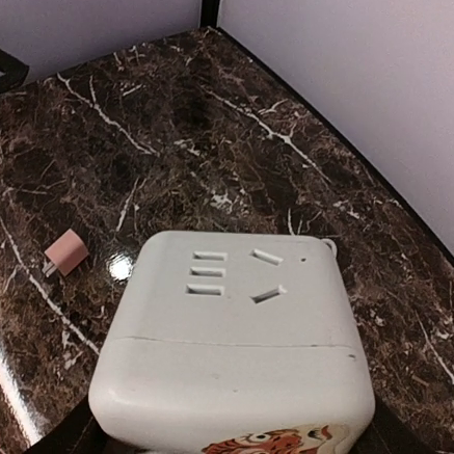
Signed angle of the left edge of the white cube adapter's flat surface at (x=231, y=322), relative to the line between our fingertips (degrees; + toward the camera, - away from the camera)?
2
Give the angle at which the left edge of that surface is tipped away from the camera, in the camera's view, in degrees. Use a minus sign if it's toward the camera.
-2
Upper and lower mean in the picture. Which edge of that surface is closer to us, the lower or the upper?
Lower
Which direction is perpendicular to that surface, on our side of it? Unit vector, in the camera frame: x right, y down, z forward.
[0.02, -0.84, -0.54]
